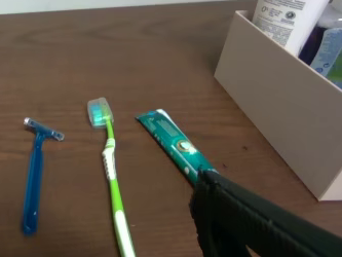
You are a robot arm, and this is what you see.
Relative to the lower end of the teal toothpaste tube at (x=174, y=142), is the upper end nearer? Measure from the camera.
Nope
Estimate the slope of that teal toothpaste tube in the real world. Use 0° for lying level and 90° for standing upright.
5 degrees
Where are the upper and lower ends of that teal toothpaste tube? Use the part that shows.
(x=146, y=109) and (x=205, y=179)
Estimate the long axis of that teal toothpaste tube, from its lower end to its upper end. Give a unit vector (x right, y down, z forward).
(-0.49, -0.59, 0.65)
